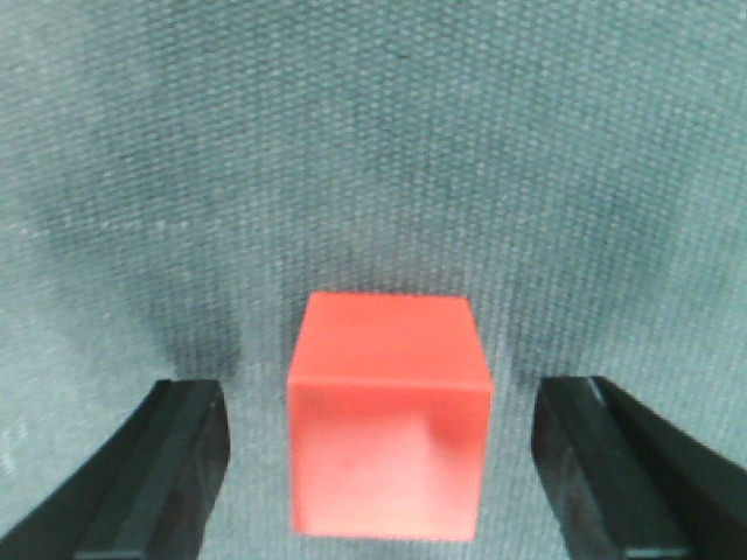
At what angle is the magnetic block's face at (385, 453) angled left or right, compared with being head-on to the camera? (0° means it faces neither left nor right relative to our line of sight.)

Left by 3°.

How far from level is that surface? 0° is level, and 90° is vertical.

2°.

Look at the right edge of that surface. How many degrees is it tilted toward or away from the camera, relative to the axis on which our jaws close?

Toward the camera by 4°.

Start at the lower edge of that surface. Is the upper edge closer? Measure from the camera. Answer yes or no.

Yes.

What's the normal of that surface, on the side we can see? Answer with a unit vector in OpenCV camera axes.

x=-0.05, y=0.38, z=-0.92

